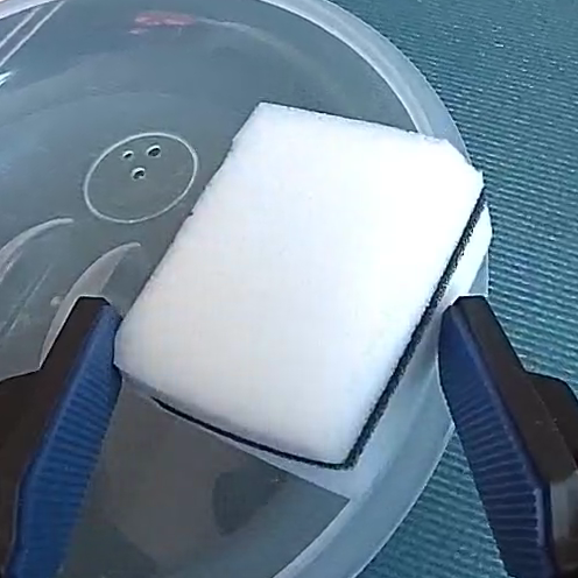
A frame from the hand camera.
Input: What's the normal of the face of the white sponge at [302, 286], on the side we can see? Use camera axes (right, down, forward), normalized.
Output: [-0.18, -0.39, -0.90]
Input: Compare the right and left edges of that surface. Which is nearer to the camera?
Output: Right
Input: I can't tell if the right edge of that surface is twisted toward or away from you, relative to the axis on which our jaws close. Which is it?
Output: Toward
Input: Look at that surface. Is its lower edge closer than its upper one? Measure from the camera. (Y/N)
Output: Y
